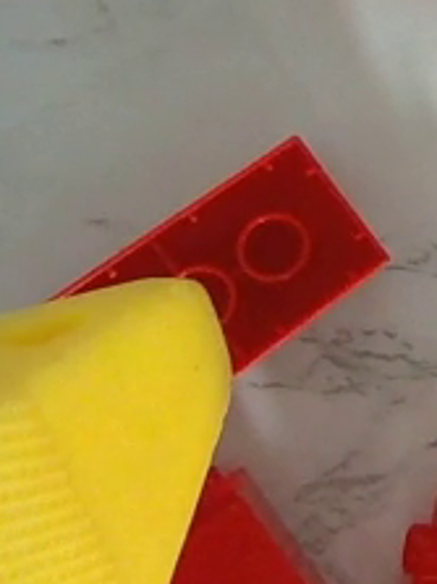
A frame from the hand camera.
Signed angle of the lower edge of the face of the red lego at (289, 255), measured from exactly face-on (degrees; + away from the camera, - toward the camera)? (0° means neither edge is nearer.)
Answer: 1
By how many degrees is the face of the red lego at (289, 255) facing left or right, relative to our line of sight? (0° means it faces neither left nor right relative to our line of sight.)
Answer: left by 1 degree
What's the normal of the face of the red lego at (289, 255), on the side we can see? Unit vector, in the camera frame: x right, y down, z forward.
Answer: (-0.08, 0.04, -1.00)
